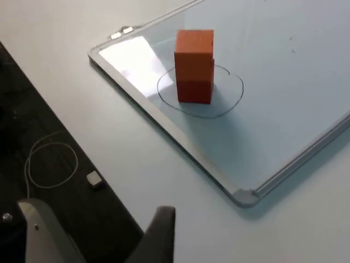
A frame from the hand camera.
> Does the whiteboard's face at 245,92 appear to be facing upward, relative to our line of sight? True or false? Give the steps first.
Normal (right, down, forward): [-0.03, -0.63, -0.78]
Result: true
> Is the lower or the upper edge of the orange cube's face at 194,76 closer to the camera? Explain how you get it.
Normal (right, down, forward): [-0.07, 0.82, -0.57]
Result: upper
